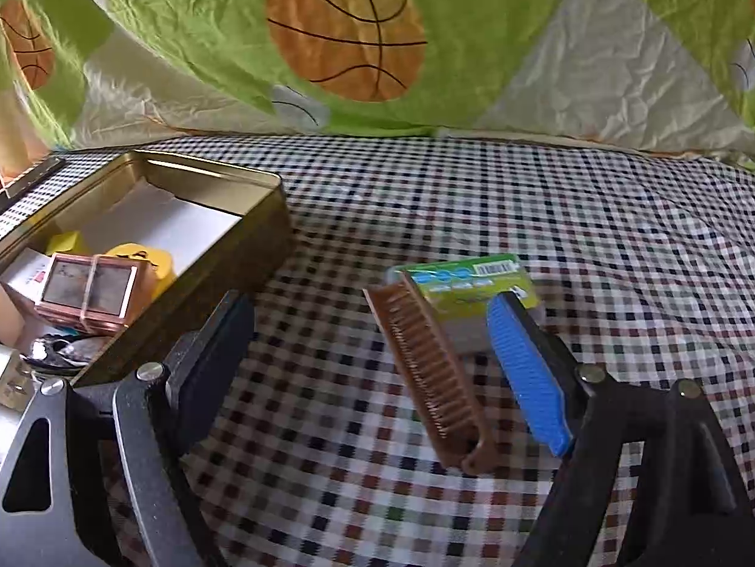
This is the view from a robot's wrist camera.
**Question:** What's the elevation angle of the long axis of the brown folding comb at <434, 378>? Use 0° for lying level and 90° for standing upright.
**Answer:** 17°.

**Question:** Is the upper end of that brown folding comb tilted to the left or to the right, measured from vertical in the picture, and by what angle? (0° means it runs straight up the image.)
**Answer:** 24° to the left.

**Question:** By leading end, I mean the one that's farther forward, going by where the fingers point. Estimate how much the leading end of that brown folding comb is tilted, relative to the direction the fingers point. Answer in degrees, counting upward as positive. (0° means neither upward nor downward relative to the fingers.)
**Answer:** 34

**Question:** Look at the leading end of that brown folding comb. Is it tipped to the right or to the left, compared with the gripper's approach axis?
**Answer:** To the left.

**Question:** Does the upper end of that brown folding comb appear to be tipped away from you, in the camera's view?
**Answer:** Yes.

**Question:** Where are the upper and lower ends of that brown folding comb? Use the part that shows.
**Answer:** <390, 277> and <477, 477>

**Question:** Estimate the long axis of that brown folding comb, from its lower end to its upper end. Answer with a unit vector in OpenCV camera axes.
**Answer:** [-0.34, -0.84, 0.43]

